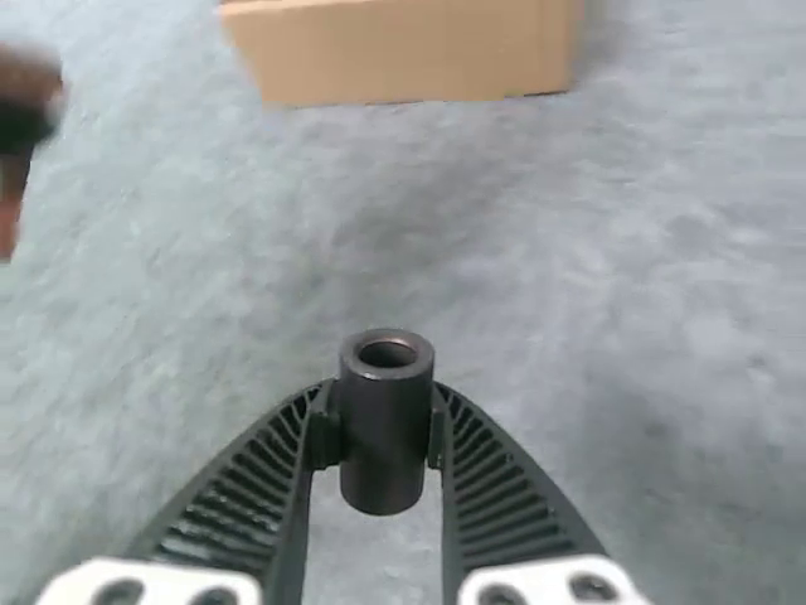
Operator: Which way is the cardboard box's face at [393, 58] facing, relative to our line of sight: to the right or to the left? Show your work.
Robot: Normal (right, down, forward): x=-0.18, y=0.88, z=-0.44
Result: Left.
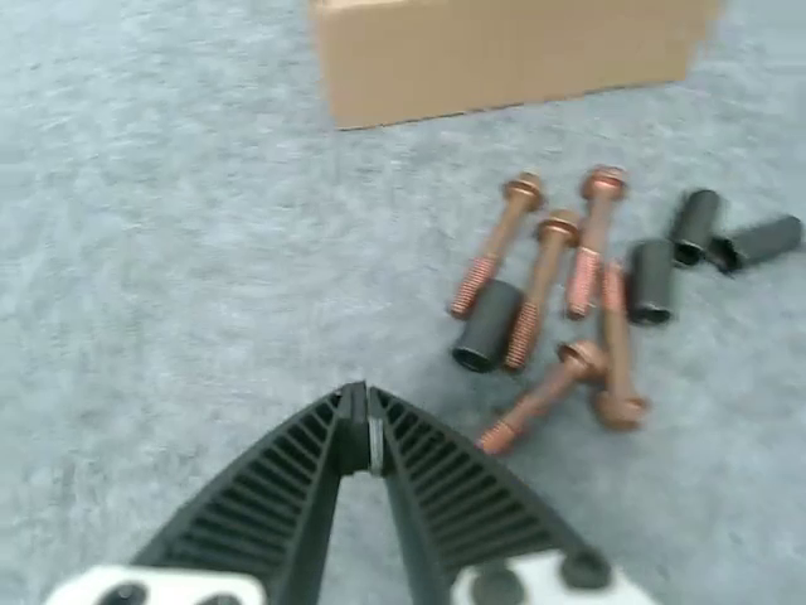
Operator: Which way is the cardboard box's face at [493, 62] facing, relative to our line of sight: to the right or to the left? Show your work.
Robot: Normal (right, down, forward): x=0.18, y=0.87, z=-0.46
Result: Right.
